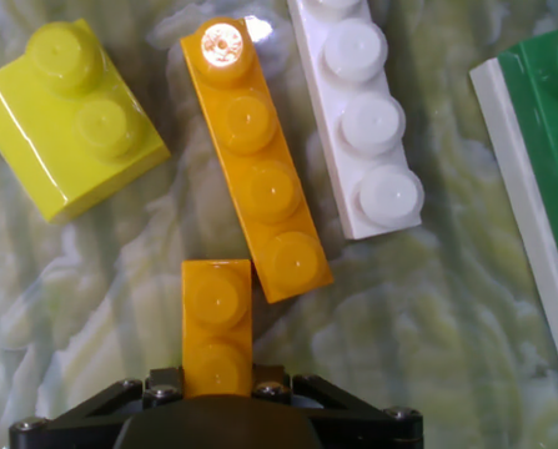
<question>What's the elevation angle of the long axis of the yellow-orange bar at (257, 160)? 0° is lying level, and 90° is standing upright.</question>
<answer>3°.</answer>
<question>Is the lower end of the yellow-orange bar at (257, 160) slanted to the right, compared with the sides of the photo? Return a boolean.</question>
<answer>True</answer>
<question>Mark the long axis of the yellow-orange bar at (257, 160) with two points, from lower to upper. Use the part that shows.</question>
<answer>(300, 294) and (212, 19)</answer>
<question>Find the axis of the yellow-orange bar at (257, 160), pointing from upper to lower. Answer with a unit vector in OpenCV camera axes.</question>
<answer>x=0.30, y=0.95, z=0.07</answer>
